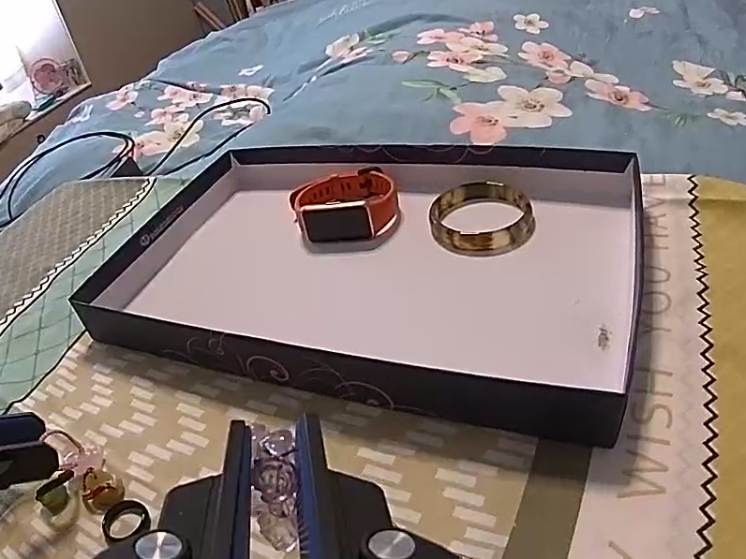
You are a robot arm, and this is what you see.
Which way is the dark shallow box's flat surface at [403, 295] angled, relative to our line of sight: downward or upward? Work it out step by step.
Normal (right, down, forward): (-0.19, -0.77, -0.61)
Result: upward

